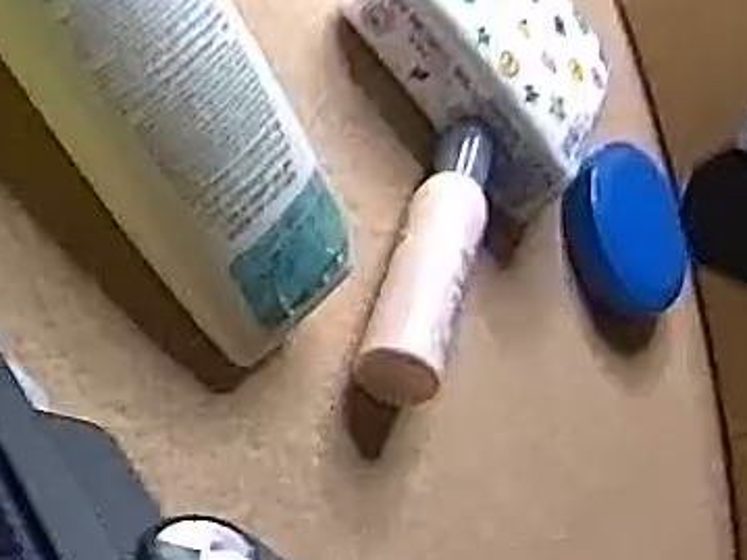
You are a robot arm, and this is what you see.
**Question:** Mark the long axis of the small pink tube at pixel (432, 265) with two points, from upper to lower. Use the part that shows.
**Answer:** (472, 123) and (385, 404)

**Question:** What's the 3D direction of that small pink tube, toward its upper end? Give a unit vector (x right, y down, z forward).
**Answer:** [0.26, -0.73, 0.63]

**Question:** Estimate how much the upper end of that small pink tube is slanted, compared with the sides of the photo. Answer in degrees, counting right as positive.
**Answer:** 17

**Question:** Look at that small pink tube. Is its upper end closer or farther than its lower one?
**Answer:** farther

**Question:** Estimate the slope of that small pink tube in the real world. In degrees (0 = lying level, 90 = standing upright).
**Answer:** 2 deg

